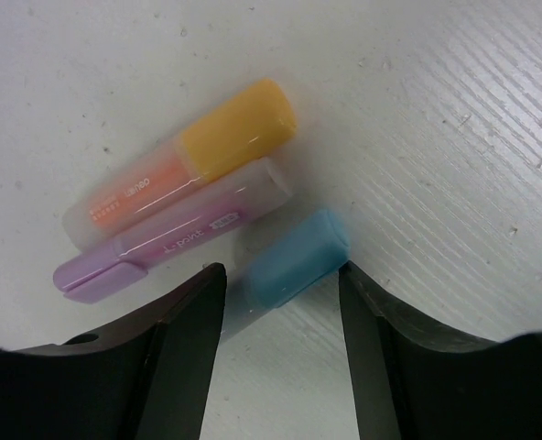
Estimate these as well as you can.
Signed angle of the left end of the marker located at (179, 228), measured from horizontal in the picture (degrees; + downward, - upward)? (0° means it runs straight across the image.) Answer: 29
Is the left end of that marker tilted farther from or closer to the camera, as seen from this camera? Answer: farther
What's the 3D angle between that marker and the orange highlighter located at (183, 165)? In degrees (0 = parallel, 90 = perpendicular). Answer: 7 degrees
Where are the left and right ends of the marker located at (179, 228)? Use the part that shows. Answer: (62, 295) and (280, 171)
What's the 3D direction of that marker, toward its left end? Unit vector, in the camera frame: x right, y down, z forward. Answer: (-0.84, 0.44, 0.31)
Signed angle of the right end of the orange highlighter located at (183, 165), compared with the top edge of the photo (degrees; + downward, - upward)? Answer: -32
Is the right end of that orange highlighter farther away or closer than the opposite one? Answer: closer
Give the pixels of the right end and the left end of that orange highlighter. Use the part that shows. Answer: (288, 101) and (68, 237)
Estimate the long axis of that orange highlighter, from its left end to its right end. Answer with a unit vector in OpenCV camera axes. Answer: (0.82, -0.39, -0.41)
